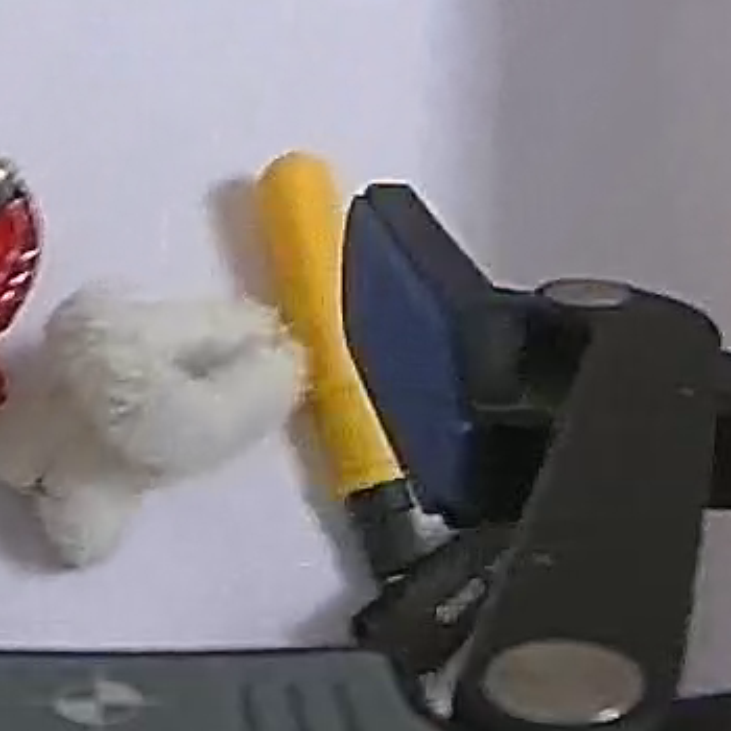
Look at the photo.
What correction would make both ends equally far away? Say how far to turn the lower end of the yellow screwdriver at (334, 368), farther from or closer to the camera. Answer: turn it 15° farther from the camera
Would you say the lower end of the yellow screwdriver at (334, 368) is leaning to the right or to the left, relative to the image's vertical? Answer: right
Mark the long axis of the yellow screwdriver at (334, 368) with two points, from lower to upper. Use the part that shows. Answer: (392, 578) and (274, 157)
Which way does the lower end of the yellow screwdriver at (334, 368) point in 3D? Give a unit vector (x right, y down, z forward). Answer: [0.27, 0.93, -0.24]
